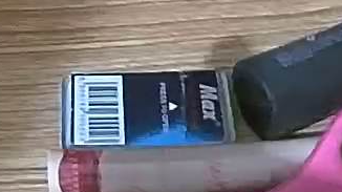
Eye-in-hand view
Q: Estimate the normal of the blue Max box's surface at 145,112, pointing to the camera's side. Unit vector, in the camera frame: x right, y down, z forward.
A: [0.02, -0.49, -0.87]
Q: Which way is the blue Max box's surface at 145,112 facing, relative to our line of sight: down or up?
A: up
